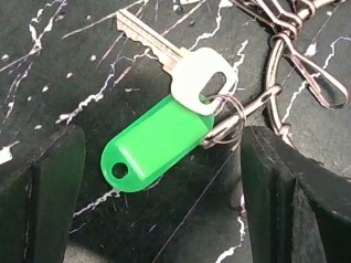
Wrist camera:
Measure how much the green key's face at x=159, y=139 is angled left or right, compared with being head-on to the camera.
2 deg right
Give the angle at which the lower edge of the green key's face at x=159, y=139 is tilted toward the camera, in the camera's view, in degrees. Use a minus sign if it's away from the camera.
2
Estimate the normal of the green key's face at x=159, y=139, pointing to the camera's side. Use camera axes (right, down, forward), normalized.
x=0.07, y=-0.06, z=-1.00
